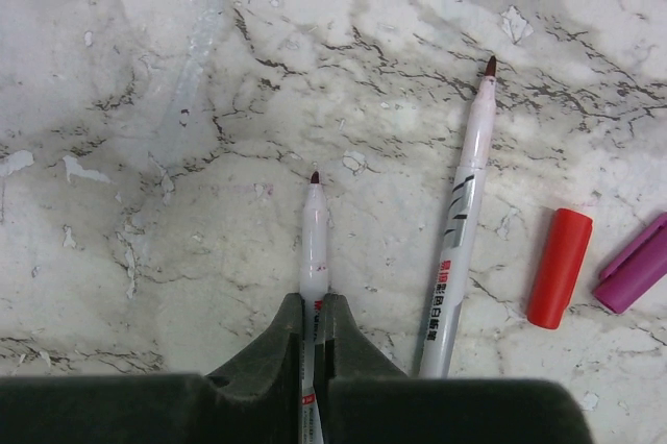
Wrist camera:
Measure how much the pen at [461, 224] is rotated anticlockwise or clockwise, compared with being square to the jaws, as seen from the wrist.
clockwise by 11 deg
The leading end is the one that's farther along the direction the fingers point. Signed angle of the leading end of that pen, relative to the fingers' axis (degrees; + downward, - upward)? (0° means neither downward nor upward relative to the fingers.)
-49
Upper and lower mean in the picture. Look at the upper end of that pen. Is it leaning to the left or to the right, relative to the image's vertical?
right
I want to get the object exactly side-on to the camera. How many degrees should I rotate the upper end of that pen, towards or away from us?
turn it away from us by 3 deg
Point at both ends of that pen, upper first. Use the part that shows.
[492, 56] and [431, 379]
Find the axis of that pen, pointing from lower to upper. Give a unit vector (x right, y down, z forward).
x=0.14, y=-0.99, z=-0.09
